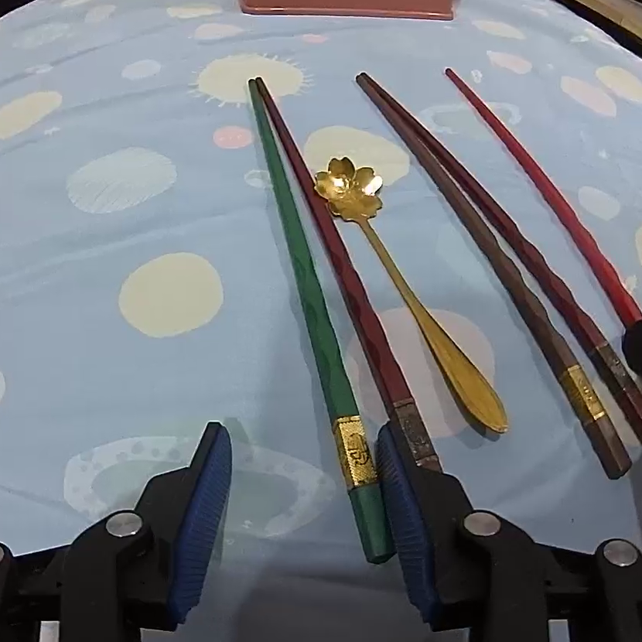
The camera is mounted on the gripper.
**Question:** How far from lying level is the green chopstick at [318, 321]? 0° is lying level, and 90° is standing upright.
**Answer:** 1 degree

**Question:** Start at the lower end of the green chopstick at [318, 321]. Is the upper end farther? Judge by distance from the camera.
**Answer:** yes

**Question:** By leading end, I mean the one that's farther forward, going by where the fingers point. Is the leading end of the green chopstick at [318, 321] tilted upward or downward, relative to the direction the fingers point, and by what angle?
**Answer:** upward by 38 degrees

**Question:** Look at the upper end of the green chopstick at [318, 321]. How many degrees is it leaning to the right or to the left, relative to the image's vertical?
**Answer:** to the left by 15 degrees

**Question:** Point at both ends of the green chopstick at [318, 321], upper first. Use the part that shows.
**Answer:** [250, 80] and [383, 562]

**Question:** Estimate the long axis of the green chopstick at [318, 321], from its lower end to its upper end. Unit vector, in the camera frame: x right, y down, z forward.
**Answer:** x=-0.23, y=-0.80, z=0.55

